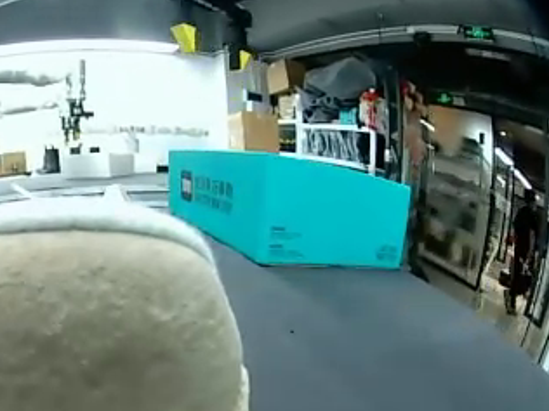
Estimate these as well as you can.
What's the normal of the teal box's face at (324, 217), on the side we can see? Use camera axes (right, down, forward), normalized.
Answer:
(0.55, 0.17, -0.82)
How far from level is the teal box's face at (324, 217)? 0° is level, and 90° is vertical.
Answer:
89°
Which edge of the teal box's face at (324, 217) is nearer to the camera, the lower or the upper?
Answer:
Upper
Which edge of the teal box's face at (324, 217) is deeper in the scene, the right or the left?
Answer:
Right
